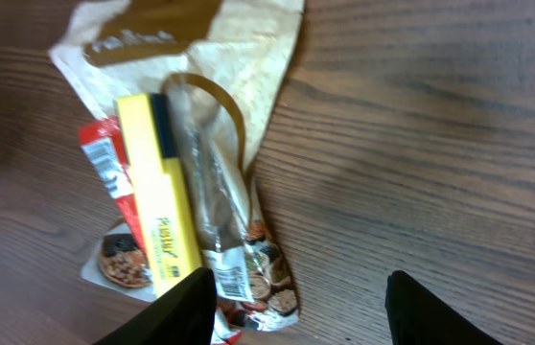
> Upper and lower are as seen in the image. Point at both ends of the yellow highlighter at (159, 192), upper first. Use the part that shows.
(139, 94) and (180, 289)
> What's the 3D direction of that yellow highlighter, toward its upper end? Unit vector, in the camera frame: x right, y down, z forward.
(-0.16, -0.98, -0.13)
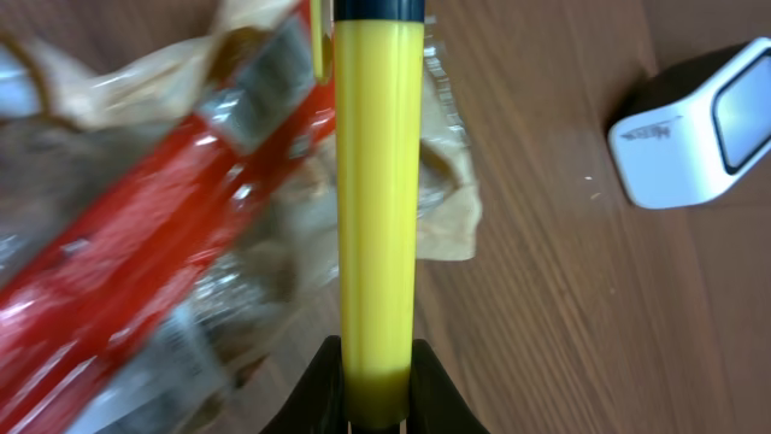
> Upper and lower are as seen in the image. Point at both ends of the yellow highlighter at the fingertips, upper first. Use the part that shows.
(376, 0) and (379, 429)
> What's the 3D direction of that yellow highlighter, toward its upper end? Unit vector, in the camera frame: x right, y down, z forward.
(0.00, -0.96, -0.27)
